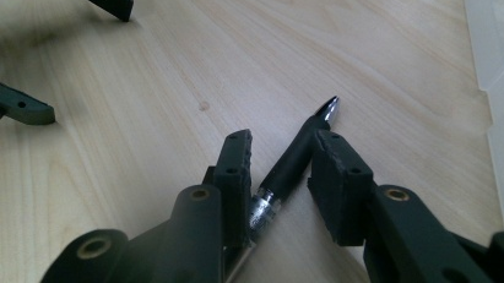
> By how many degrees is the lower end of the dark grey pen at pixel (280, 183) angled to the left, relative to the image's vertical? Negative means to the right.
30
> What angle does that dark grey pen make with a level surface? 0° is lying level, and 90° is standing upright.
1°
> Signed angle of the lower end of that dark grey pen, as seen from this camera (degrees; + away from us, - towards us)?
-17
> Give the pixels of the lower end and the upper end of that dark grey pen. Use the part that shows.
(224, 279) and (332, 94)
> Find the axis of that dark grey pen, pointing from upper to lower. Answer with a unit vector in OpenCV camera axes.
x=-0.53, y=0.78, z=-0.33
